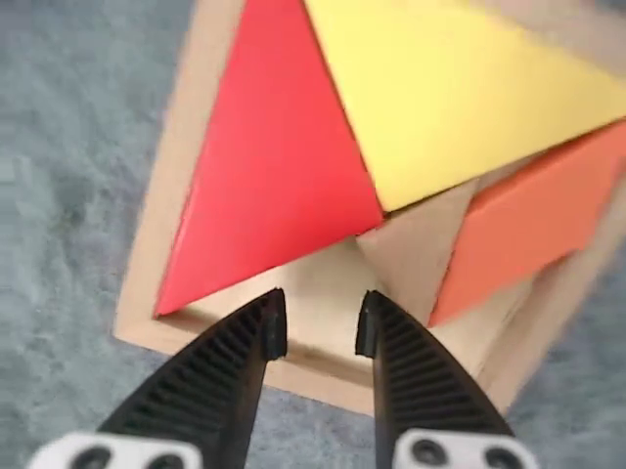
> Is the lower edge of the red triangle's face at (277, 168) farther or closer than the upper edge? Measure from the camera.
farther
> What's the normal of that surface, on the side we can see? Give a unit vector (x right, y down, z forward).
[0.00, 0.35, -0.94]
